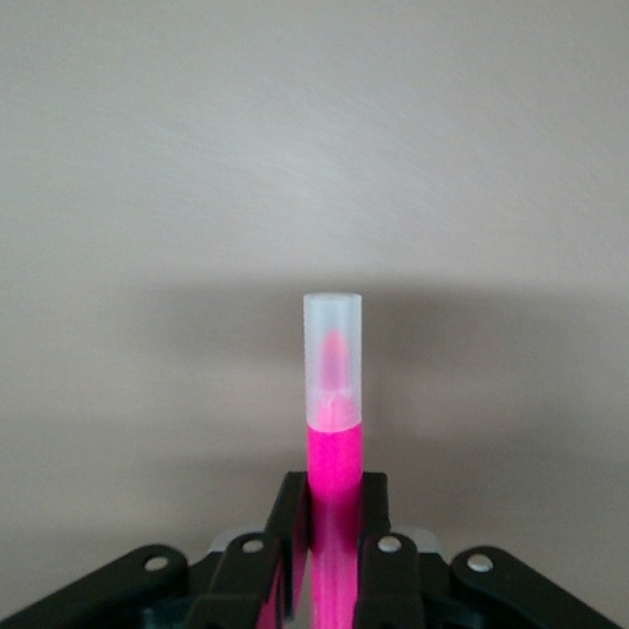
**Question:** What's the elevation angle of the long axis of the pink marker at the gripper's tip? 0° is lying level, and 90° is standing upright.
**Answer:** 5 degrees

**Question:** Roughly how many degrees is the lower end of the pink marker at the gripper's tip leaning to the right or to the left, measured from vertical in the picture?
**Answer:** 0 degrees

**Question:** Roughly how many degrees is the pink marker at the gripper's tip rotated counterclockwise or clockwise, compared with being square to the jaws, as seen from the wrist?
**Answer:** CW by 1 degree

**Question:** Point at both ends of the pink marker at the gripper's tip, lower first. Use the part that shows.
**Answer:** (334,628) and (334,294)

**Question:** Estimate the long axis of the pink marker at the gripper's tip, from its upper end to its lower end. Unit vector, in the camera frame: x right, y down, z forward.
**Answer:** [0.00, 1.00, 0.05]

